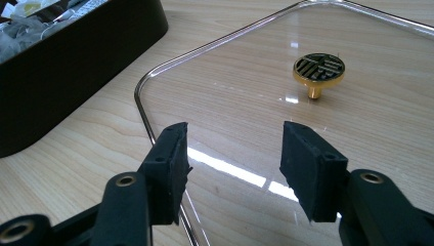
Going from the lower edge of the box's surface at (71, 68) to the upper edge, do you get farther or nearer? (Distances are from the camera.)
nearer
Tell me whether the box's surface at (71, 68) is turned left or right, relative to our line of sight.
right
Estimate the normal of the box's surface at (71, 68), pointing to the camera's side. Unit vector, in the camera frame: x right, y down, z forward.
x=0.84, y=0.32, z=-0.43
